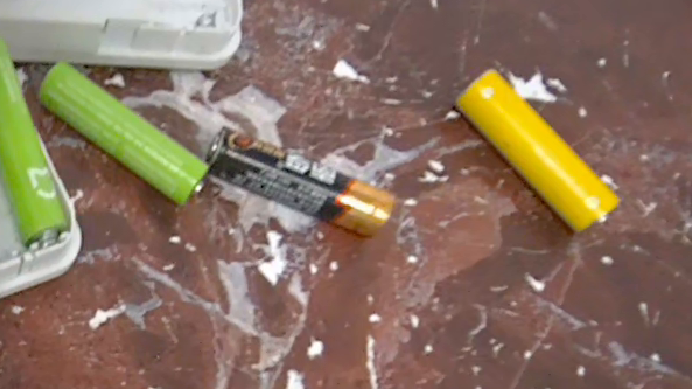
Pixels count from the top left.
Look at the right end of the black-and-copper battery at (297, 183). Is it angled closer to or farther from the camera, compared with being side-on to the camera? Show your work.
Ends: right (389, 219); left (209, 148)
Axis, left to right (right, down, forward): [0.89, 0.39, 0.25]
Result: farther from the camera

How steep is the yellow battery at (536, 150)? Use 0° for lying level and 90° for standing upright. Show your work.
Ends: lower (599, 220); upper (474, 83)
Axis, upper to lower (right, down, forward): [0.64, 0.76, -0.14]
Up: [0.45, -0.53, -0.72]
Result: 0°

